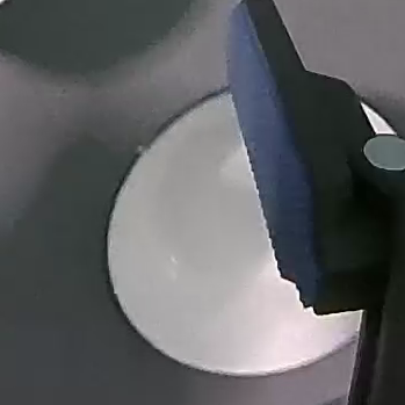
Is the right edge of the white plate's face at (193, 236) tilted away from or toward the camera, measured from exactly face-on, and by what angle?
11 degrees away from the camera
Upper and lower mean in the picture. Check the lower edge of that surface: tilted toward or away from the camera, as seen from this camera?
away from the camera
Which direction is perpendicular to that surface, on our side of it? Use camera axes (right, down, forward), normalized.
(0.19, 0.36, -0.92)
